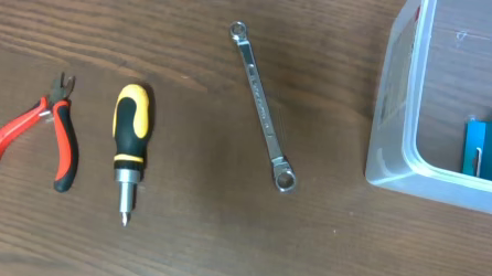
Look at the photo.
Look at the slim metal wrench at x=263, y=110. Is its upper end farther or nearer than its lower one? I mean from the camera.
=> Farther
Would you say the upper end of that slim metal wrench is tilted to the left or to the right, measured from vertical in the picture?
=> To the left
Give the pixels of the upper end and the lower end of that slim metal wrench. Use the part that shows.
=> x=237, y=21 and x=287, y=193
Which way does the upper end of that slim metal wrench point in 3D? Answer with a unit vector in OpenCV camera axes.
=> (-0.27, -0.93, 0.26)
